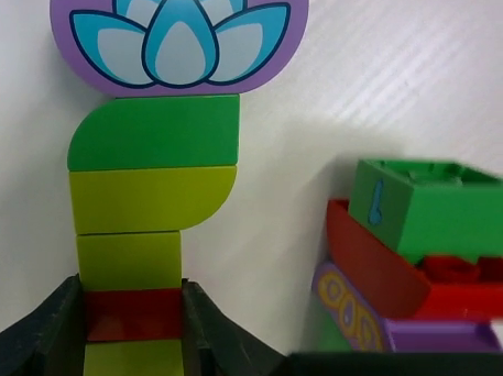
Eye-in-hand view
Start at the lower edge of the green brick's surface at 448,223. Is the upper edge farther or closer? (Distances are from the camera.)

Closer.

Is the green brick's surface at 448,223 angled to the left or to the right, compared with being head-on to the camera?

Right.

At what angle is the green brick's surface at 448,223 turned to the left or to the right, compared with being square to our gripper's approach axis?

2 degrees left.

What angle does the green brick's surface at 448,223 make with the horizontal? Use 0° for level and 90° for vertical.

4 degrees.

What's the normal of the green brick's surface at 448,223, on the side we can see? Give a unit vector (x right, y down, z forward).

(0.18, 0.26, -0.95)

